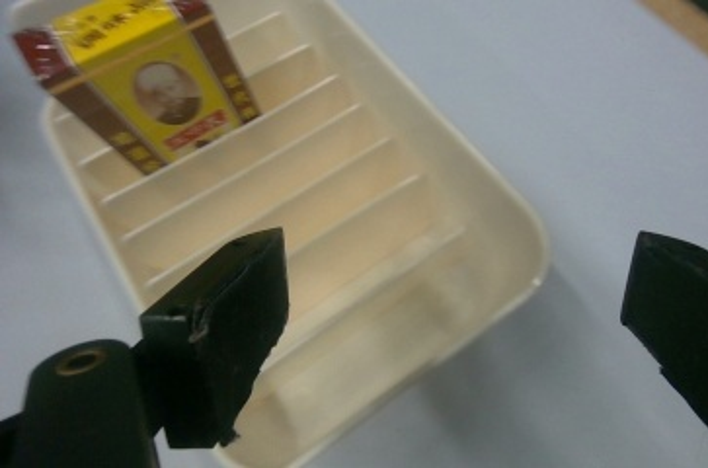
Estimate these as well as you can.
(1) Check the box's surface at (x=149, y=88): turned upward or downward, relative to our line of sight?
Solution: Down
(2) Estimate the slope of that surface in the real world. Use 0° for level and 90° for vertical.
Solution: 87 deg
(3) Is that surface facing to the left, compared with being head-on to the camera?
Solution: Nope
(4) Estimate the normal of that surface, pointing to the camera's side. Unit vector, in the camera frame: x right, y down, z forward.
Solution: x=0.56, y=0.77, z=-0.31
